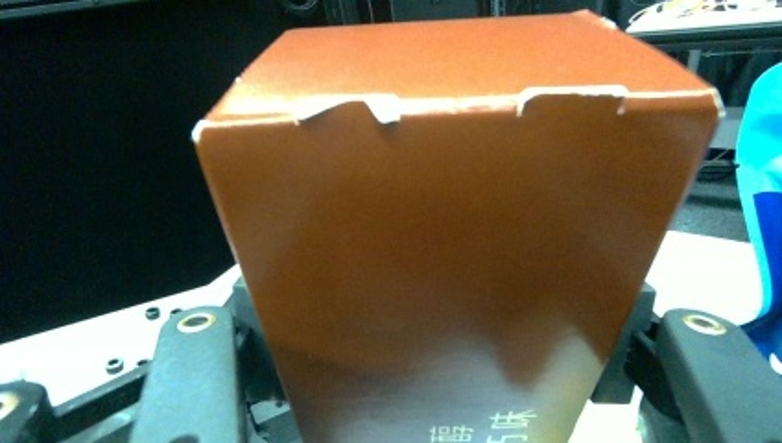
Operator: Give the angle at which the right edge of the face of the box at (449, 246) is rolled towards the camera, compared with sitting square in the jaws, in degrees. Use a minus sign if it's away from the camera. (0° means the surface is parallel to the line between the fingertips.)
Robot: 1
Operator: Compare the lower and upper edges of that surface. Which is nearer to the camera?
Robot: Upper
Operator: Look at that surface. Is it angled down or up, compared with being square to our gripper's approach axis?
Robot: Down
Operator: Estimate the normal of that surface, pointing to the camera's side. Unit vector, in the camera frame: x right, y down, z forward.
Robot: (-0.01, 0.58, -0.82)
